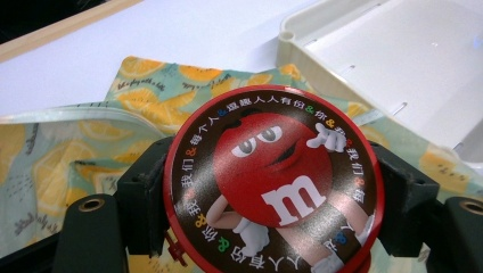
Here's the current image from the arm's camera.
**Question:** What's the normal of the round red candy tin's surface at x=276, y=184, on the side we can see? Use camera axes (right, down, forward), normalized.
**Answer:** [0.05, -0.40, -0.91]

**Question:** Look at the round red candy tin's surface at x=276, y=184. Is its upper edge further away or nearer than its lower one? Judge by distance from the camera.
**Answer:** Further away

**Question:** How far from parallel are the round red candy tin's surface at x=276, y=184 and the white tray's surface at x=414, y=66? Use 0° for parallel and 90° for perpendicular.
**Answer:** 8 deg

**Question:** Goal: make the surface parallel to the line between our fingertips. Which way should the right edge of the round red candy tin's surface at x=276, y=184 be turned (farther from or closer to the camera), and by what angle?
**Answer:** Turn it closer to the camera by 3 deg

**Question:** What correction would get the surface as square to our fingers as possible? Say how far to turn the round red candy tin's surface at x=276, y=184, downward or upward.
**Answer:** Turn it downward by 41 deg

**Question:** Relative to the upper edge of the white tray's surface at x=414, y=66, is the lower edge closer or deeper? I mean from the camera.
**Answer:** Closer

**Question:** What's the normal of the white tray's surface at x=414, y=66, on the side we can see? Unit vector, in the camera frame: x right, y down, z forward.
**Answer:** [-0.03, -0.51, -0.86]

